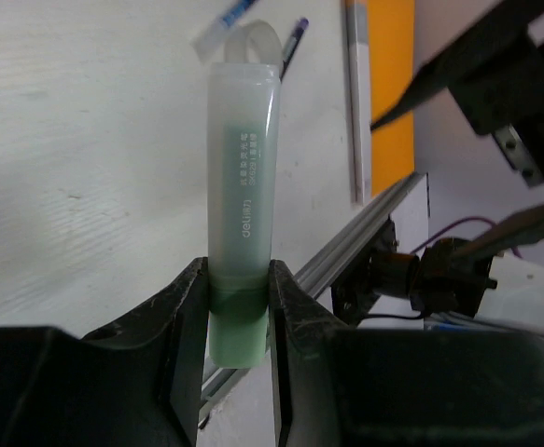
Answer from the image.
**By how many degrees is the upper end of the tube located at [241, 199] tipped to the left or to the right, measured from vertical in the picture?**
right by 1°

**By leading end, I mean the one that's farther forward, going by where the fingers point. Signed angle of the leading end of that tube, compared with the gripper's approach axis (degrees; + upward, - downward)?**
60

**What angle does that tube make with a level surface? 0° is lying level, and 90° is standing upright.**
9°

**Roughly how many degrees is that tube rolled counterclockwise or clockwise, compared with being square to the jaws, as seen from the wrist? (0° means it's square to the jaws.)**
CW by 2°

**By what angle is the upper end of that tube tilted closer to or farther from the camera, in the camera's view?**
closer by 20°

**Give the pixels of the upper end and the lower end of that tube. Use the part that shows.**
[243, 19] and [239, 369]

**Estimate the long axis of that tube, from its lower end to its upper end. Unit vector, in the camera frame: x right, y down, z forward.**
[0.04, -0.94, -0.34]

